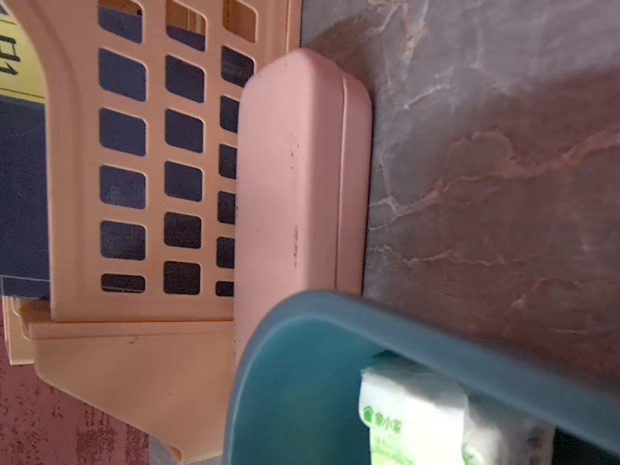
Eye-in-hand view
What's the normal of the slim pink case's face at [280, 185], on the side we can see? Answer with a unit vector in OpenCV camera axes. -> (-0.87, -0.11, -0.48)
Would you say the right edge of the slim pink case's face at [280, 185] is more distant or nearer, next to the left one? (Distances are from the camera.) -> Nearer.
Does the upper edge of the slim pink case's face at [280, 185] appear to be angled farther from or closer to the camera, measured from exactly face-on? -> Farther from the camera.
